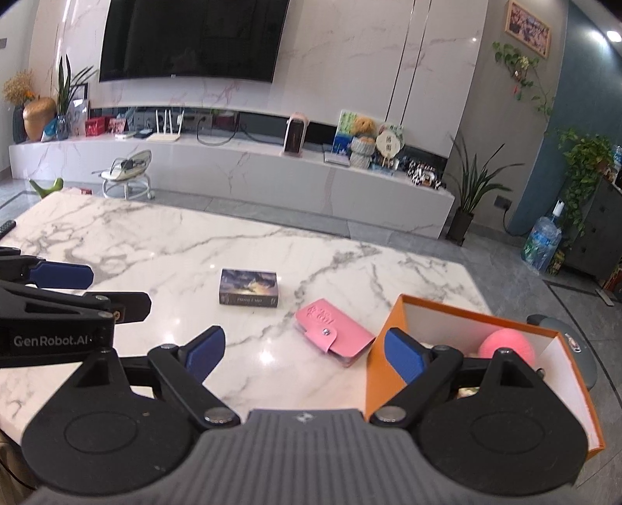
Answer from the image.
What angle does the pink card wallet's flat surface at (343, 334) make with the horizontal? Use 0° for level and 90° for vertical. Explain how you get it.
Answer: Normal (right, down, forward): [0.19, -0.84, -0.51]
Up: [0.20, -0.82, -0.54]
Result: 2 deg
